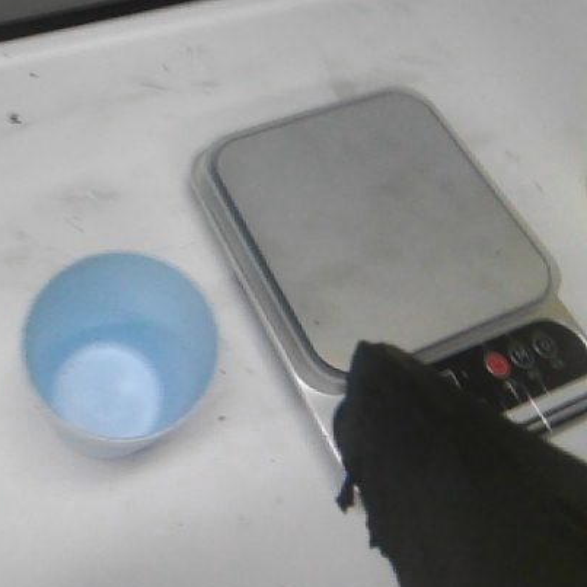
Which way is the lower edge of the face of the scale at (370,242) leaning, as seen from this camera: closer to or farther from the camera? Closer to the camera
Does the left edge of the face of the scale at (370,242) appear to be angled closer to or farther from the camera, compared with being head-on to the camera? Closer to the camera
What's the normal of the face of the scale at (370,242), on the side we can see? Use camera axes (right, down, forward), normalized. (0.30, -0.40, -0.86)
